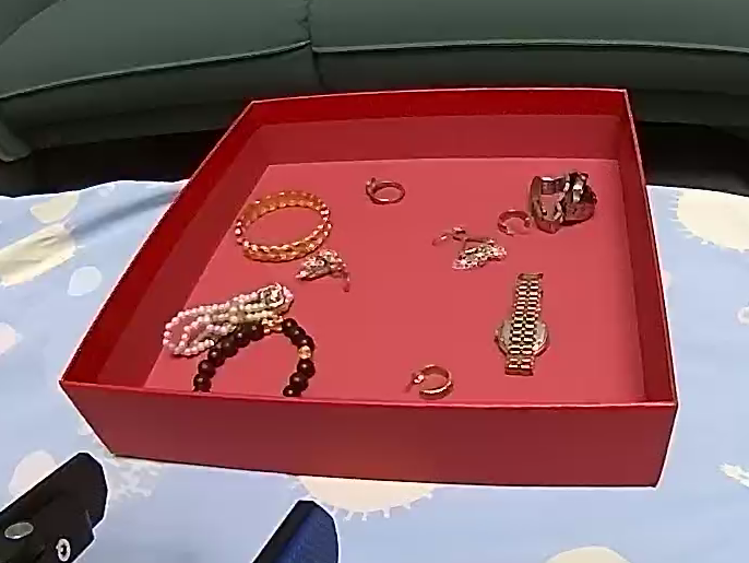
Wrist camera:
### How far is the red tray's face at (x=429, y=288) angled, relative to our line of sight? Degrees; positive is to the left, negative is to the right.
10

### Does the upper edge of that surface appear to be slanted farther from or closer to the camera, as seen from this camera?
Farther

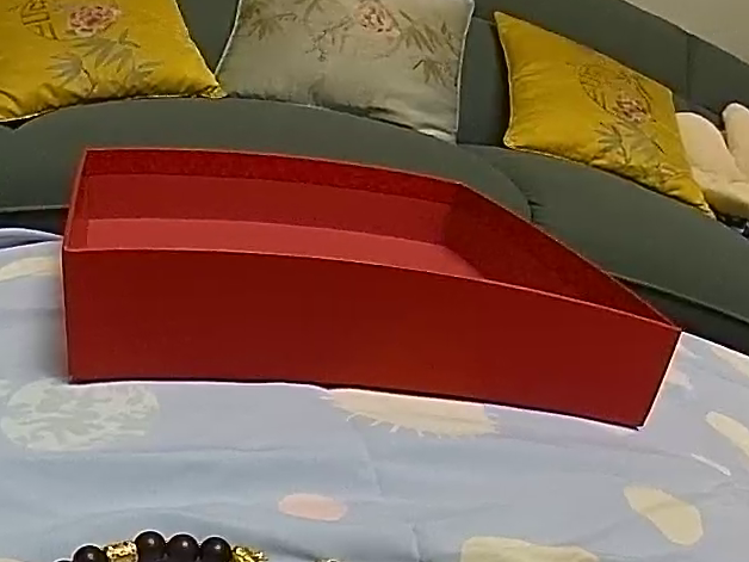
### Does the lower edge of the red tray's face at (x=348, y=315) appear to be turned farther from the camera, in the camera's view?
Yes

